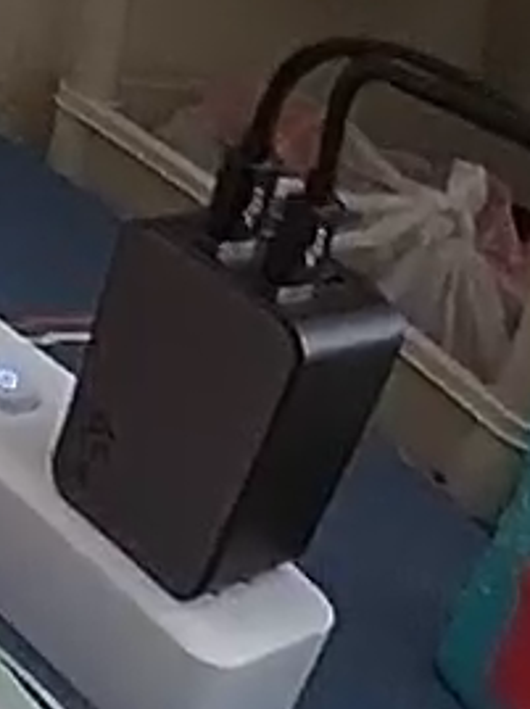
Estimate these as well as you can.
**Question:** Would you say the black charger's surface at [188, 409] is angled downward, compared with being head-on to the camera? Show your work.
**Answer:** Normal (right, down, forward): (-0.53, 0.19, -0.83)
Result: Yes

